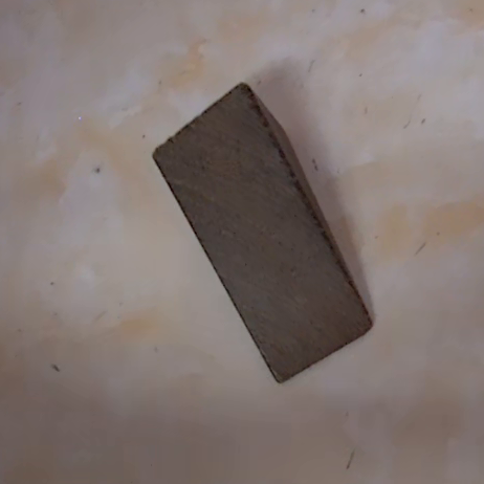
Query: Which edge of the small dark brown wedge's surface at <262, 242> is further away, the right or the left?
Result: The left edge
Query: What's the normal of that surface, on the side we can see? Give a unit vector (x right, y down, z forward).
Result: [-0.26, 0.04, -0.96]
